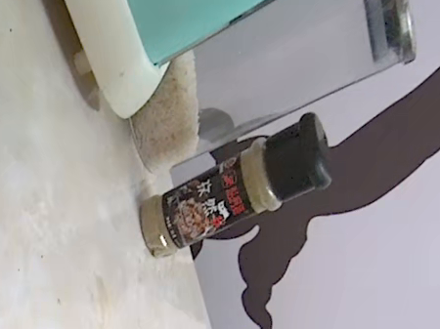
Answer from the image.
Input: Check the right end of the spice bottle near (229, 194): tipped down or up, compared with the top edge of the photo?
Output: Up.
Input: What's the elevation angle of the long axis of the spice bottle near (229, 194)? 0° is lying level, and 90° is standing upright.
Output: 84 degrees.
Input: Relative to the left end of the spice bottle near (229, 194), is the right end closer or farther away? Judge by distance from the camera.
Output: Closer.
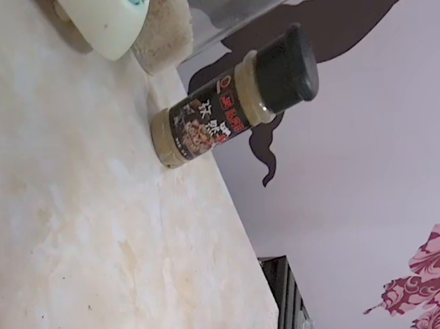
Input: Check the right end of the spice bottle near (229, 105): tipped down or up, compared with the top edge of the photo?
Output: Up.
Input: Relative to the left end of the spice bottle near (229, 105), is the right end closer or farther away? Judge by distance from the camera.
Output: Closer.
